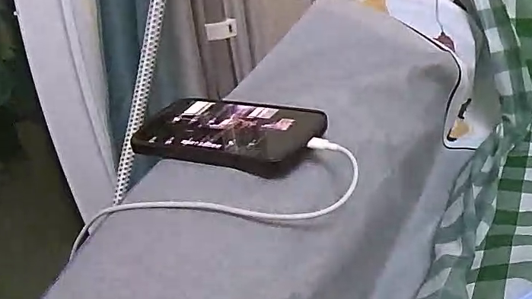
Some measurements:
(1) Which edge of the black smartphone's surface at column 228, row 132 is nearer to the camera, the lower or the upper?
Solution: The lower edge
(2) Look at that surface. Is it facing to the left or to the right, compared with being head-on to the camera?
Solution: To the left
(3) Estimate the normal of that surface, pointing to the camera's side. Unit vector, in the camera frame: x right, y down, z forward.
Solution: x=-0.17, y=-0.85, z=-0.50
